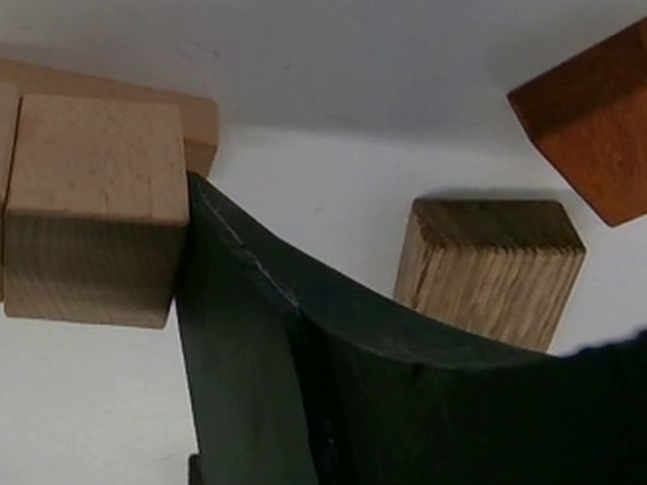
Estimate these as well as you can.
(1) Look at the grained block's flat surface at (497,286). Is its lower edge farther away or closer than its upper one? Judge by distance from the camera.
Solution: Farther away
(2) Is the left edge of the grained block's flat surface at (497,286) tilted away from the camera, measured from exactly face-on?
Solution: No
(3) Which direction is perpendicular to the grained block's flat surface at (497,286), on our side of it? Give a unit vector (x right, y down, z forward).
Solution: x=0.11, y=0.71, z=-0.69
